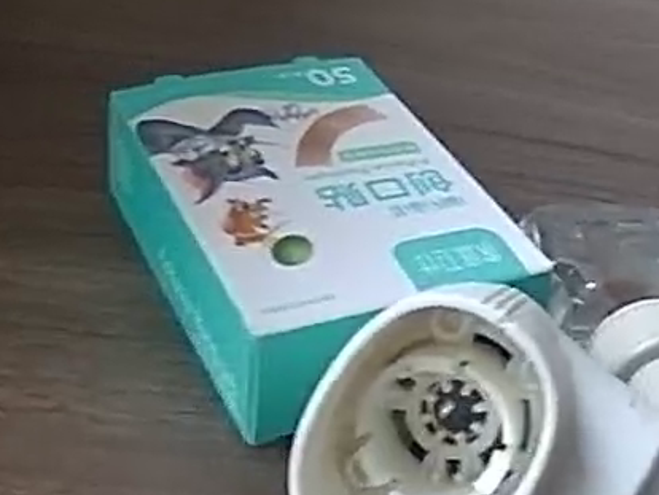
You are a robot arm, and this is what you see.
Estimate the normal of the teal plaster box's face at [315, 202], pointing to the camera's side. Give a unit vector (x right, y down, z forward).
(0.10, -0.81, -0.58)
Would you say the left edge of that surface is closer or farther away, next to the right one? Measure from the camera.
Closer.
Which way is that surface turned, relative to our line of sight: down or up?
Up.
